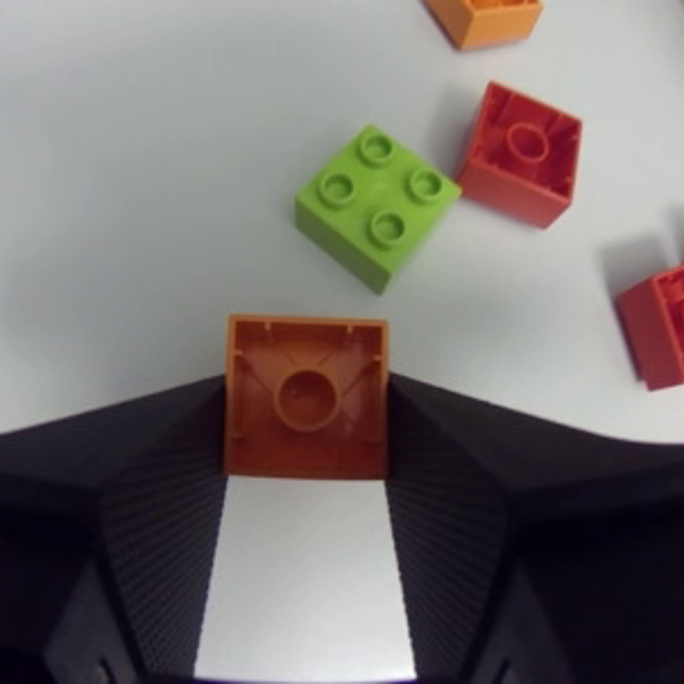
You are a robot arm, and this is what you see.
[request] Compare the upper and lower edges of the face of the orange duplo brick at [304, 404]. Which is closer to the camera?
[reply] lower
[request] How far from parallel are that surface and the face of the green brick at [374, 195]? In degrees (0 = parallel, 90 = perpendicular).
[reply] 12°
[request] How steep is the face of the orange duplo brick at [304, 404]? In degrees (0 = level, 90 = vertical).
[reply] 12°
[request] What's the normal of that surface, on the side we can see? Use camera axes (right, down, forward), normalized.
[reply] (0.04, -0.39, -0.92)
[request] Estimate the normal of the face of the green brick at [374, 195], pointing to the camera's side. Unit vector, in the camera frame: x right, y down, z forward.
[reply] (0.07, -0.20, -0.98)
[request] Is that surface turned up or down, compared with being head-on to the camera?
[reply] up
